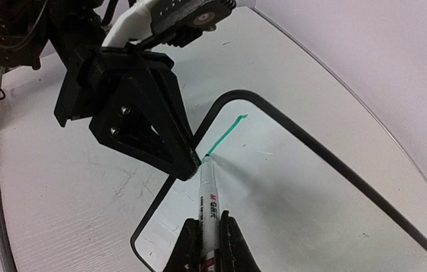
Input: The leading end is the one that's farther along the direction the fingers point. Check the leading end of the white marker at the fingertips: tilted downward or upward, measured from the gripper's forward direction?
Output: Down
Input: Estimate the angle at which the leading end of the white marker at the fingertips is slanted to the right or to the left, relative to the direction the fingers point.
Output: Left by 1 deg
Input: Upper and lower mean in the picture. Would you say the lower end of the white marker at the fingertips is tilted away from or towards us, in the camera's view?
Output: Towards
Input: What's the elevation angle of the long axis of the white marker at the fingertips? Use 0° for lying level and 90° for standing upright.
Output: 33 deg
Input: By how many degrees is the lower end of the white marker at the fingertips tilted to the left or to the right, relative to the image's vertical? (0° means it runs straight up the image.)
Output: Right by 2 deg
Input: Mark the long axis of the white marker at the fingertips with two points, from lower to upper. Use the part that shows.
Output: (211, 271) and (207, 155)
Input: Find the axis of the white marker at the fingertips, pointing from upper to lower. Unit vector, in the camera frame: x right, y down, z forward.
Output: [0.04, 0.41, -0.91]
